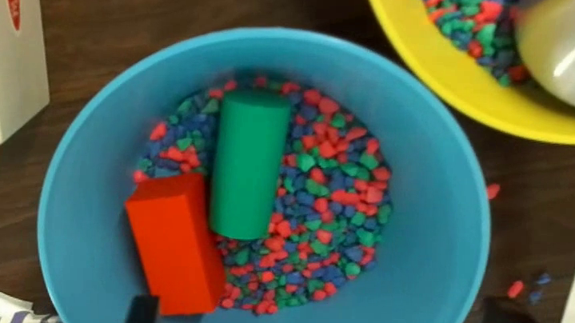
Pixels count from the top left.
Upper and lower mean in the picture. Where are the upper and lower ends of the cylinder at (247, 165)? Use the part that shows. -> (258, 88) and (236, 239)
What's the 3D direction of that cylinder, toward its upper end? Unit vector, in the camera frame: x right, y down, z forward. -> x=0.16, y=-0.94, z=-0.29
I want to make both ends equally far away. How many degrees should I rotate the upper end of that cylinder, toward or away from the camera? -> turn it 18° away from the camera
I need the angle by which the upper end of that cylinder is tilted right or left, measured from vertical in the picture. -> 8° right
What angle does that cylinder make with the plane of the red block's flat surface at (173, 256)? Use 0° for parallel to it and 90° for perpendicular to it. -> 1°
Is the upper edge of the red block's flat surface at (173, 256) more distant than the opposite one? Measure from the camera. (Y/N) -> N
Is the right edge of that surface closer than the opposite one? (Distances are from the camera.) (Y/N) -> Y
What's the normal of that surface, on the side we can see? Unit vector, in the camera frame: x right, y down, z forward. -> x=-0.09, y=0.29, z=-0.95
